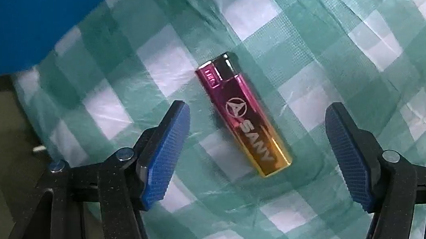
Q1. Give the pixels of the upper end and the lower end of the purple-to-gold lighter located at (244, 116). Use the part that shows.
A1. (210, 60) and (279, 171)

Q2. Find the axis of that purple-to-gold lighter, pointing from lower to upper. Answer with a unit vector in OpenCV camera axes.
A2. (-0.51, -0.85, -0.14)

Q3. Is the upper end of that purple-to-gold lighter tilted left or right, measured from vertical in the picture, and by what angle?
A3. 32° left

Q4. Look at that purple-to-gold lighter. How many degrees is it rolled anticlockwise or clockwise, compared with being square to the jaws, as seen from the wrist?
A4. 31° anticlockwise

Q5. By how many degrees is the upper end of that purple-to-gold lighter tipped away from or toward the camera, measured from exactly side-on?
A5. 12° toward

